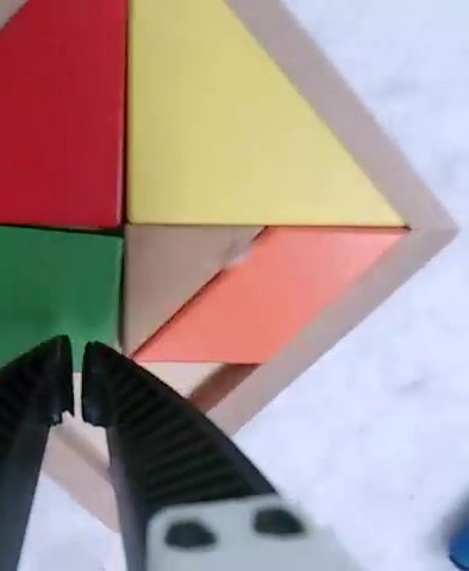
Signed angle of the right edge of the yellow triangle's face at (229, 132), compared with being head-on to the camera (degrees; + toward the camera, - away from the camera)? -18
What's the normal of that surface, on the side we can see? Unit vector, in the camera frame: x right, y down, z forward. (0.32, 0.21, -0.93)
